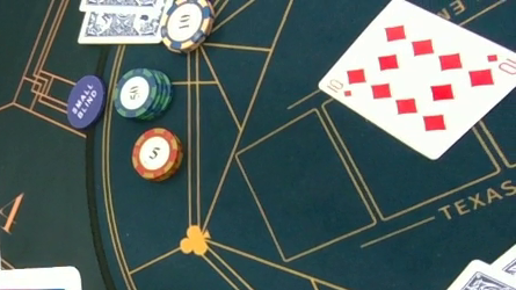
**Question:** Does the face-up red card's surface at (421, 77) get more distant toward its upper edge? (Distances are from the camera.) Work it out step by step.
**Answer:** Normal (right, down, forward): x=-0.30, y=-0.23, z=-0.92
Result: Yes.

